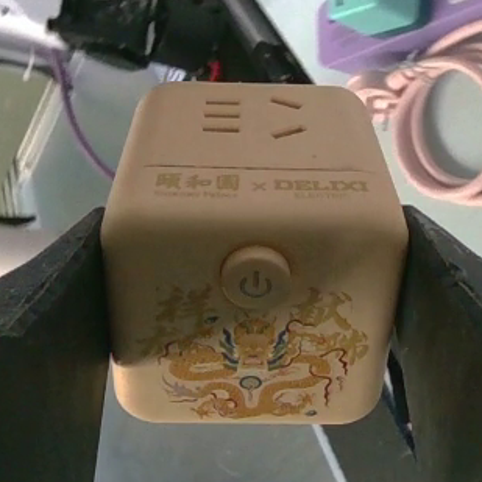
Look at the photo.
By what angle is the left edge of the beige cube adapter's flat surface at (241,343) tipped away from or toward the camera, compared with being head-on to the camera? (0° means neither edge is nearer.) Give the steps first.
Normal (right, down, forward): [0.02, 0.53, -0.85]
Result: 2 degrees toward
